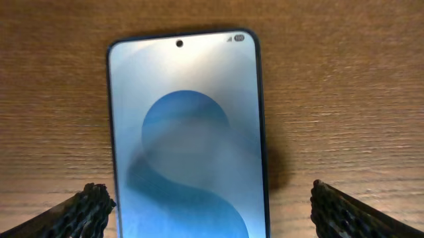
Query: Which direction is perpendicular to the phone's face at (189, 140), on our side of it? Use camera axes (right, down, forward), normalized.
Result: [-0.05, 0.01, -1.00]
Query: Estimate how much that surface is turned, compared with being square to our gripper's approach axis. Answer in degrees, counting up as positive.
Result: 25
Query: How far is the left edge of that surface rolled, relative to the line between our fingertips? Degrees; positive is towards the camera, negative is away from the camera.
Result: -3
